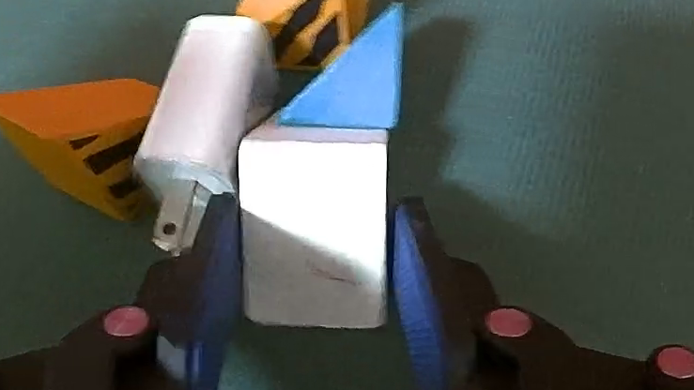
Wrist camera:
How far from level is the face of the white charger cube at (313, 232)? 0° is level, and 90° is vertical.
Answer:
40°
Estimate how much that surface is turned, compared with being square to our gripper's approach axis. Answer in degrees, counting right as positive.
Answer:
-8
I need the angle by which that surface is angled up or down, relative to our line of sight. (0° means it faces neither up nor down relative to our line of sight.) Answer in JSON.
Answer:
{"direction": "down", "degrees": 17}
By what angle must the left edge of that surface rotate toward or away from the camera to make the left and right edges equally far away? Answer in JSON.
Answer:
{"turn": "toward", "degrees": 8}
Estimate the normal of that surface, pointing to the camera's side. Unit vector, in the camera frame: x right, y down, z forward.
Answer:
x=-0.08, y=0.22, z=-0.97
